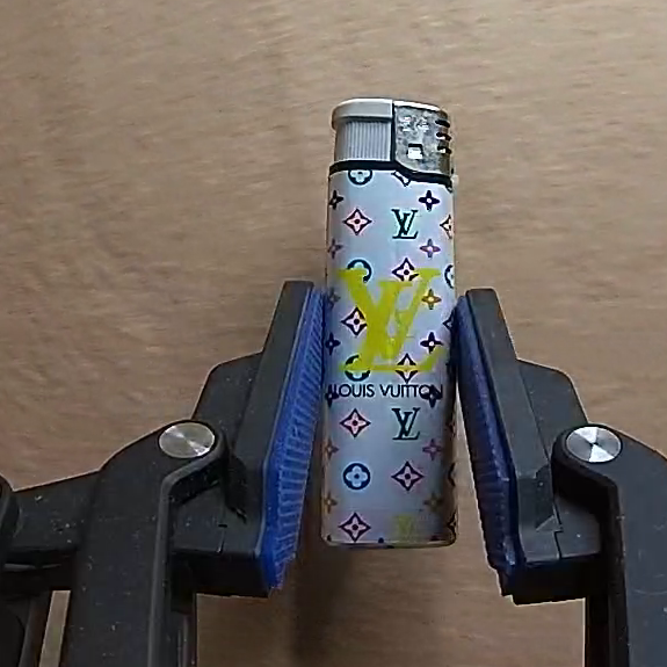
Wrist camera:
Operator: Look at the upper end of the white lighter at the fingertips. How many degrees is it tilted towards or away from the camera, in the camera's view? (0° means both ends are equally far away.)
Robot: Away from the camera by 12 deg
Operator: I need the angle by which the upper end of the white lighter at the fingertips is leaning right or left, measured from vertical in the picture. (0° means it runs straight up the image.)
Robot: Right by 2 deg
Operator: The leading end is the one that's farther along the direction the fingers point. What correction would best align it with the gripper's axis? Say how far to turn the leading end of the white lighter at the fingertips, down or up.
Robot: Turn it down by 47 deg
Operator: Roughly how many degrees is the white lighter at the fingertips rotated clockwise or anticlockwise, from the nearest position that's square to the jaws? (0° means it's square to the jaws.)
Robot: Clockwise by 2 deg
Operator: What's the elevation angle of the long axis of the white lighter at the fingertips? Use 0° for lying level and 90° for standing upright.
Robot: 1 deg
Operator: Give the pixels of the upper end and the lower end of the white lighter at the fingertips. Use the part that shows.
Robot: (395, 99) and (381, 547)
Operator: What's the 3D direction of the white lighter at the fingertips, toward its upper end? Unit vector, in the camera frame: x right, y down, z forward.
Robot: [0.05, -0.98, 0.18]
